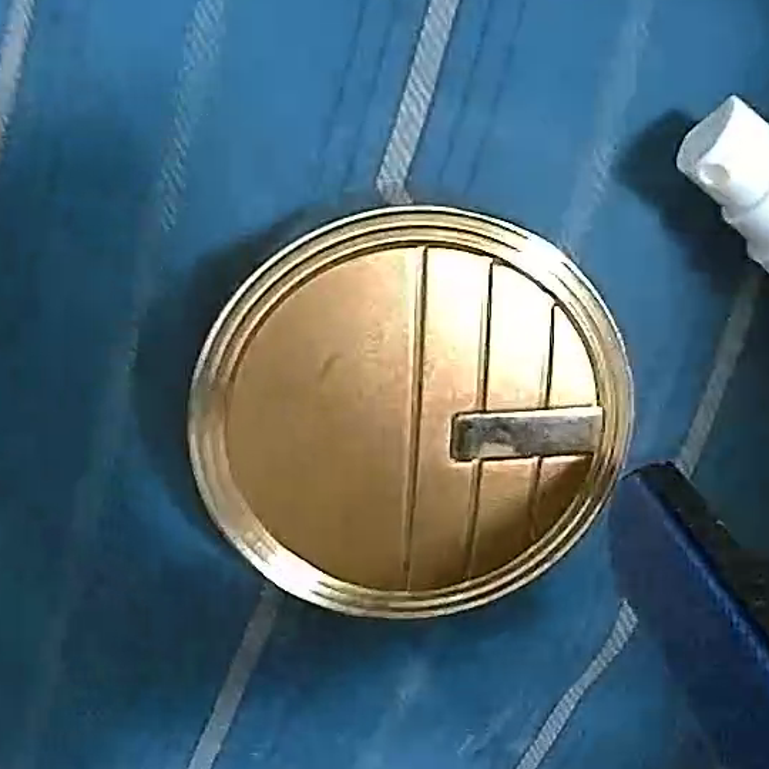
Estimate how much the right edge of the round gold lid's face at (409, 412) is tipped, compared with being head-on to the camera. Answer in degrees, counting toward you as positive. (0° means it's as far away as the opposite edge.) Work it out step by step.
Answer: Normal (right, down, forward): x=0.10, y=0.29, z=-0.95
Result: -8
